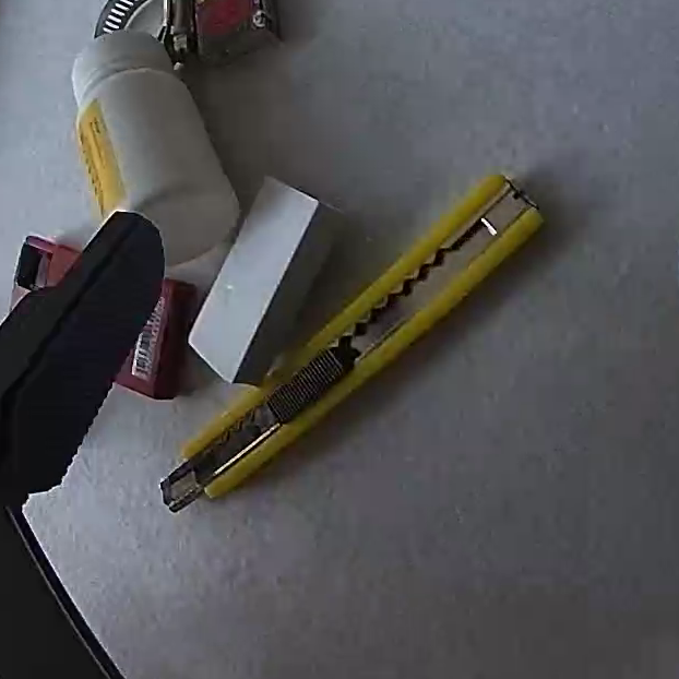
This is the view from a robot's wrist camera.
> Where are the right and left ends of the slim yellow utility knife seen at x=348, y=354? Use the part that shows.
x=523, y=189 and x=164, y=504
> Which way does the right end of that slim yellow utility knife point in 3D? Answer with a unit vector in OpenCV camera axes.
(0.69, -0.65, -0.32)
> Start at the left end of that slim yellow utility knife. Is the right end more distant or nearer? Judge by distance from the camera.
nearer
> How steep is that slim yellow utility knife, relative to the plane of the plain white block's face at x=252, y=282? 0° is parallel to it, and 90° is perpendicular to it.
7°
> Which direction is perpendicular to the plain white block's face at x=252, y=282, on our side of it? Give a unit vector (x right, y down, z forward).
(-0.66, -0.17, -0.73)
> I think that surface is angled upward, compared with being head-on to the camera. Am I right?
yes
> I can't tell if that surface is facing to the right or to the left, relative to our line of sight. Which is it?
left
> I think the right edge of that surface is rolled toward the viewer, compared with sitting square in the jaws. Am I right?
yes
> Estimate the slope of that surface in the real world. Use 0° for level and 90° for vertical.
19°
